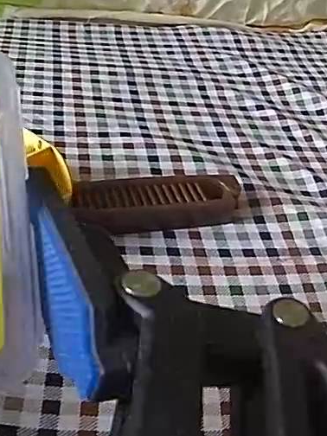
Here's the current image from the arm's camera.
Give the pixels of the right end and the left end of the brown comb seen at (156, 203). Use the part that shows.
(240, 198) and (70, 206)

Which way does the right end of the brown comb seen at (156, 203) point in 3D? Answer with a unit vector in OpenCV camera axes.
x=0.91, y=-0.02, z=0.41

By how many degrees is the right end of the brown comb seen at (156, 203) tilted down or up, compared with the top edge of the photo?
3 degrees up

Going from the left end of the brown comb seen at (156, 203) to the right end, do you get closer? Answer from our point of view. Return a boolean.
false

